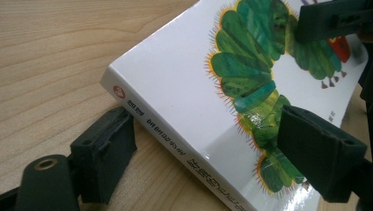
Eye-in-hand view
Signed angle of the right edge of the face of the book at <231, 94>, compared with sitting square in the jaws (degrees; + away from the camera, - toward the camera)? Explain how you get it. Normal (right, down, forward): (0.44, -0.22, -0.87)
Line between the fingertips: (1.00, 0.00, 0.00)
Result: 26
